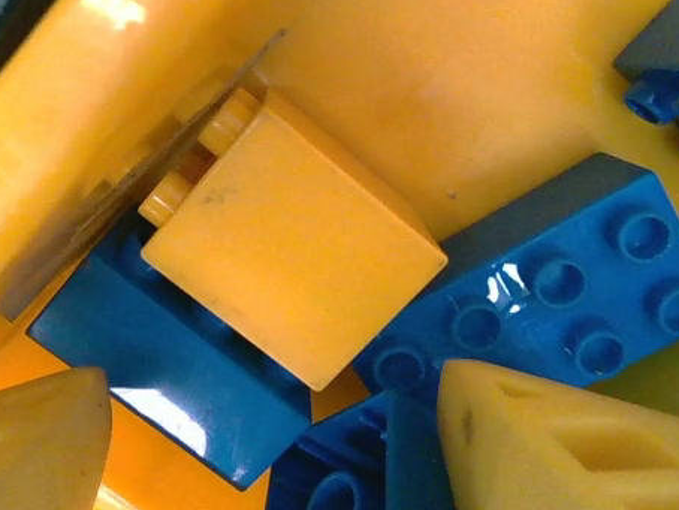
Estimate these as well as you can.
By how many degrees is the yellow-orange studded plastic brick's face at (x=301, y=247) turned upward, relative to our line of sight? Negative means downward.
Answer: -18
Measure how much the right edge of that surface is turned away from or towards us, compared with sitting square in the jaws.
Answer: 1° towards
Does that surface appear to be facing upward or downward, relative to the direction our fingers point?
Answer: up
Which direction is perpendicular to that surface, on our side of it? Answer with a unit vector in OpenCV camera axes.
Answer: [0.10, 0.33, -0.94]
